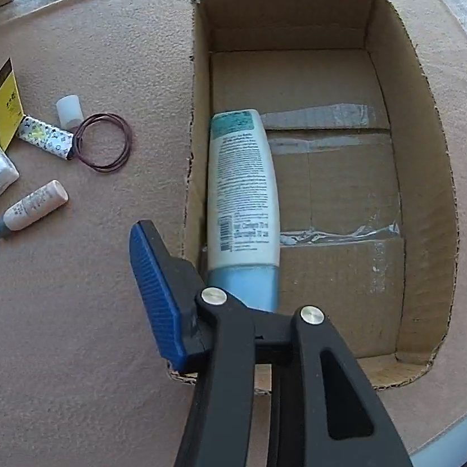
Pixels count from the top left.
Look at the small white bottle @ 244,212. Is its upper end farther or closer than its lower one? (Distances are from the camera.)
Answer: Farther
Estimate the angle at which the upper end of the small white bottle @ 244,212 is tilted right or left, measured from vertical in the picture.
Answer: 0 degrees
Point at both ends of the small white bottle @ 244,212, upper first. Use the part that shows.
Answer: 238,110 and 238,313
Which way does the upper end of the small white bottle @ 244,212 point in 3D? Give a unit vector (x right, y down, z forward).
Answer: (0.01, -0.96, 0.29)
